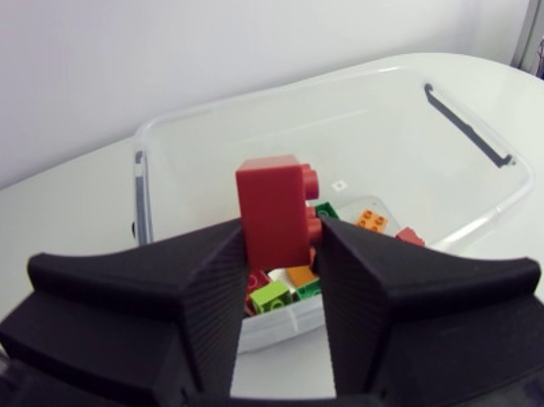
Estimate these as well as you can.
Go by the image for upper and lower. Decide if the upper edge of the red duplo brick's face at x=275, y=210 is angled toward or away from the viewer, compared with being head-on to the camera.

toward the viewer

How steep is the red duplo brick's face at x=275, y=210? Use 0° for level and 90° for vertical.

52 deg

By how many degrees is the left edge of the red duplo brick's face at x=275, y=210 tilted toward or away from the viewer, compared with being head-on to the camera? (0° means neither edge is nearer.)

0 deg

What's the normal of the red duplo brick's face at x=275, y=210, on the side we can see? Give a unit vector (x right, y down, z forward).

x=-0.01, y=0.26, z=-0.97

